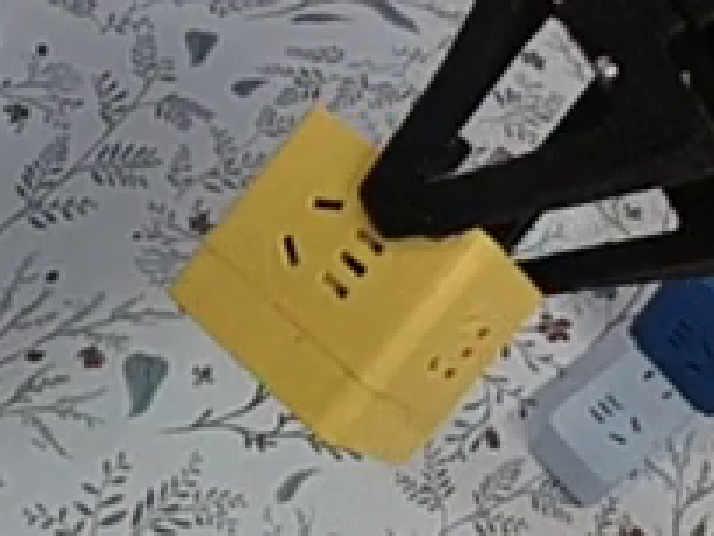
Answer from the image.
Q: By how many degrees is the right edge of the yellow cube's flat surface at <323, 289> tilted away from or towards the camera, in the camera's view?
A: 23 degrees towards the camera
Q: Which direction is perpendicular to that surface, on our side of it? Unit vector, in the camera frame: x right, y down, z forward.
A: x=-0.36, y=-0.17, z=-0.92
